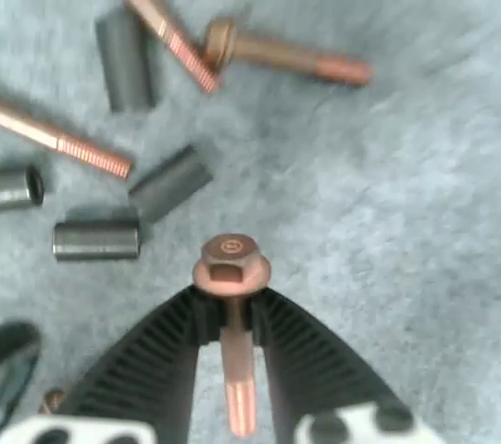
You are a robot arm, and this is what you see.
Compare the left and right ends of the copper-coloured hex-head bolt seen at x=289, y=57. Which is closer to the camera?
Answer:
left
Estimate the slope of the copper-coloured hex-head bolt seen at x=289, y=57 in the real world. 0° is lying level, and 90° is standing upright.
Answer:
6°
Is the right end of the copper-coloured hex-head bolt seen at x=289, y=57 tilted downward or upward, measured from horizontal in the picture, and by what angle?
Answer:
13° down
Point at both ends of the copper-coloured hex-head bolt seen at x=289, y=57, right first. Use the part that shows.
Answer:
x=371, y=76 and x=205, y=38
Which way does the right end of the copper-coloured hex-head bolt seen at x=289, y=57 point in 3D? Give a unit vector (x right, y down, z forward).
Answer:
[0.95, 0.08, 0.31]
